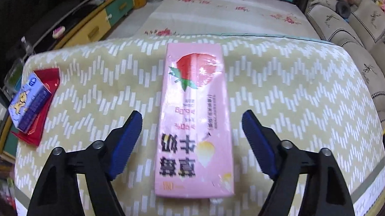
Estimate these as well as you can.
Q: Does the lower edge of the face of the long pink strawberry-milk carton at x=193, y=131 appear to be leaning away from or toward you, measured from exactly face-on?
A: Toward
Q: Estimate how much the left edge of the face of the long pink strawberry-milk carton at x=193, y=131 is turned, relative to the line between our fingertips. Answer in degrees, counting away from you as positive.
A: -1
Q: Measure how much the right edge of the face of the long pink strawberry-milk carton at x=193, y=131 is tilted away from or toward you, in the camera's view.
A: Away by 3°
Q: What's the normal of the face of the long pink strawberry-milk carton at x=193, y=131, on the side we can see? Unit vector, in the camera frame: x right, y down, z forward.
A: (0.04, -0.34, -0.94)
